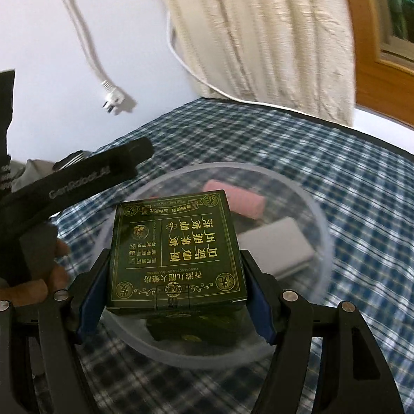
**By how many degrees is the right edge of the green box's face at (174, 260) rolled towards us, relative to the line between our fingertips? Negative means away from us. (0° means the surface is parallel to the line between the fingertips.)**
7

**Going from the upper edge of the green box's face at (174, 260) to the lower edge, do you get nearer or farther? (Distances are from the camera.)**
nearer

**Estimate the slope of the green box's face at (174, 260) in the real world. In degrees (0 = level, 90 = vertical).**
10 degrees

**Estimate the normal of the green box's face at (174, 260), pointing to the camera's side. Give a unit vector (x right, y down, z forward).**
(-0.01, -0.61, -0.80)

